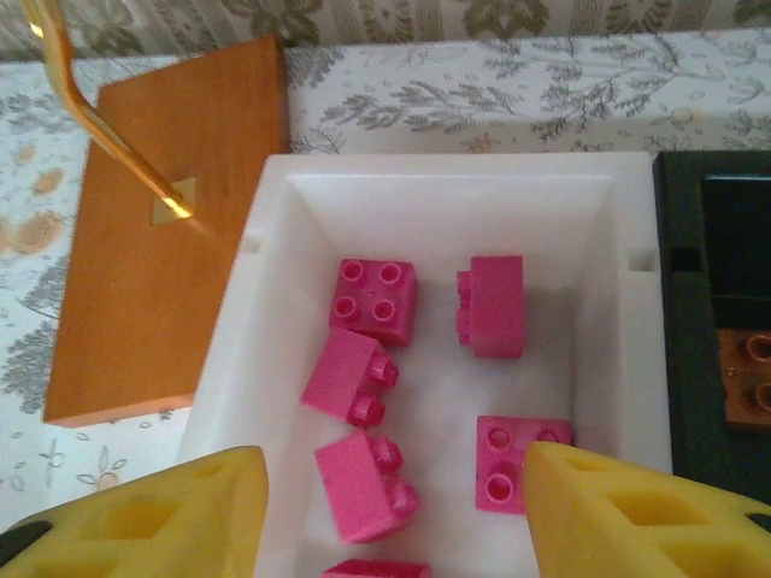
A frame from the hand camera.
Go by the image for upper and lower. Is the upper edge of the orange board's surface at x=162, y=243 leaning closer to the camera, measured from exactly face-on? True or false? false
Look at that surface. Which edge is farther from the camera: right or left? left
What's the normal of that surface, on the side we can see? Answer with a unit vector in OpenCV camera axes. (-0.21, -0.38, -0.90)
